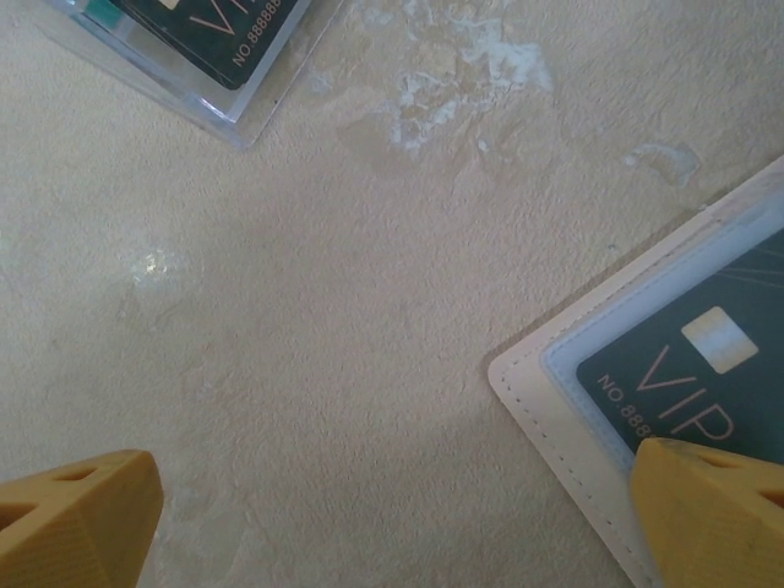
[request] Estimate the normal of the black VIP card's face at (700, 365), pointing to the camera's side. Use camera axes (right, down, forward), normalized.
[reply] (-0.35, -0.21, -0.91)
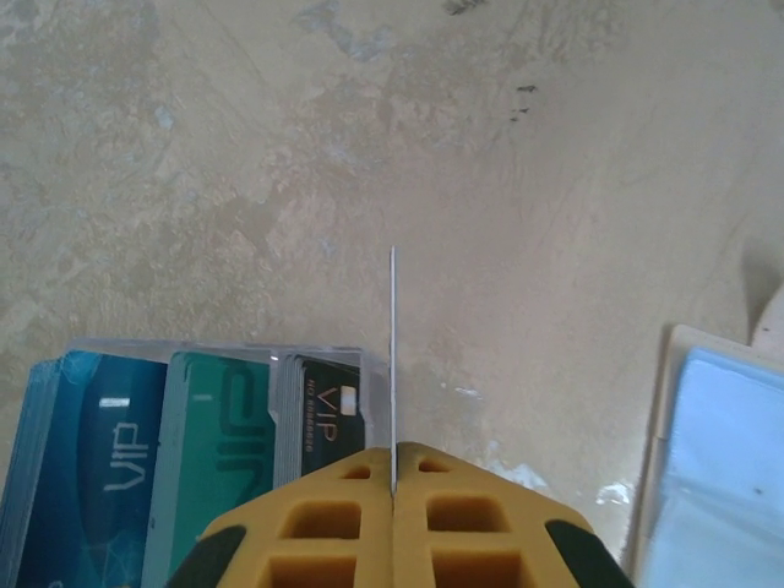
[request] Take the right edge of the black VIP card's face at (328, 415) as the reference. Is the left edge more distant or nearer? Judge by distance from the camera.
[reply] Nearer.
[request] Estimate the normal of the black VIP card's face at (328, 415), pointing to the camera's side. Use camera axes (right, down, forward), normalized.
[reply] (0.78, -0.20, -0.60)
